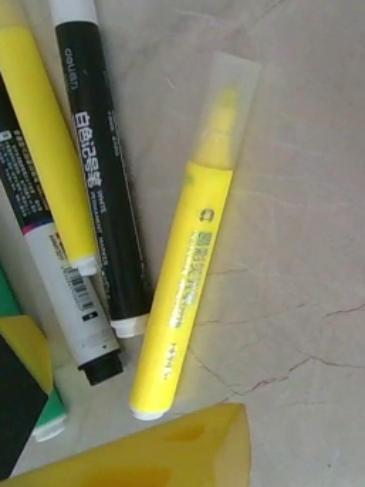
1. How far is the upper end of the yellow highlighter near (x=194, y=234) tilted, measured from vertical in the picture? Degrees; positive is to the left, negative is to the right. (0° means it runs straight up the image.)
-14
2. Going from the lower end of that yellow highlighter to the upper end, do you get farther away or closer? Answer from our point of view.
closer
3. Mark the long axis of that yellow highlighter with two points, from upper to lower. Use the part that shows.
(x=240, y=58) and (x=146, y=420)
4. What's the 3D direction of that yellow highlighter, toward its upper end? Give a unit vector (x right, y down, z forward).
(0.22, -0.92, -0.33)
